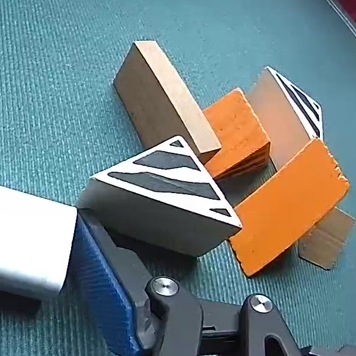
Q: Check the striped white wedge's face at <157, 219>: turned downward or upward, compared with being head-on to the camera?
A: down
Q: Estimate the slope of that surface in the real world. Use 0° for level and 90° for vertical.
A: 84°
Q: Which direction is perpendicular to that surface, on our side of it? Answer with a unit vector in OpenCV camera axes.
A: [-0.01, 0.78, -0.62]
